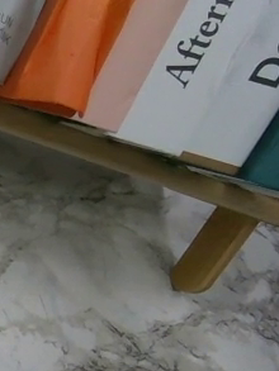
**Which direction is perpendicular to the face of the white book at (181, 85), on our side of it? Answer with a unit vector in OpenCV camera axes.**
x=0.52, y=0.20, z=-0.83

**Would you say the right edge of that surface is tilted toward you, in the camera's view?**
Nope.

